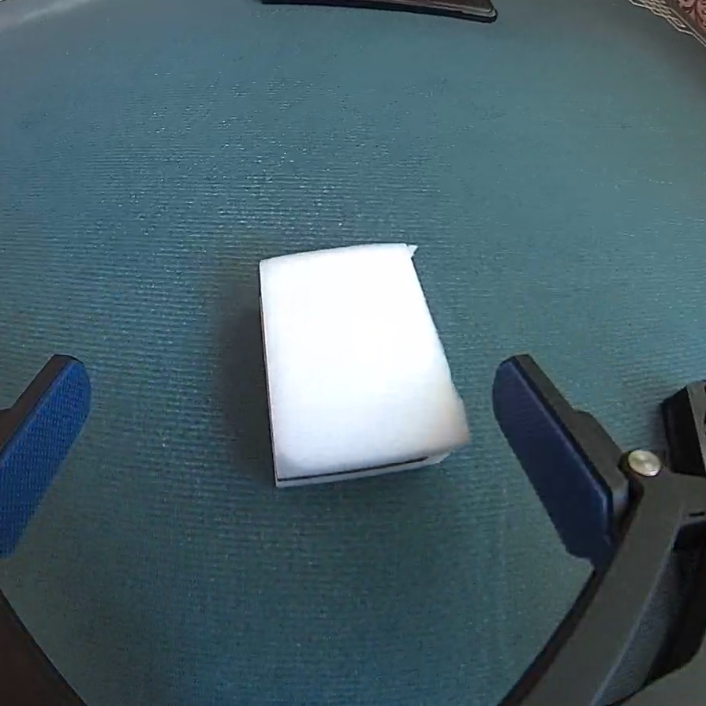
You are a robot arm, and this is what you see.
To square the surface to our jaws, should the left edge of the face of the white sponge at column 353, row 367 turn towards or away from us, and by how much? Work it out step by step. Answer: Normal (right, down, forward): x=0.13, y=-0.37, z=-0.92
Line between the fingertips: x=0.99, y=-0.01, z=0.14
Result: 0°
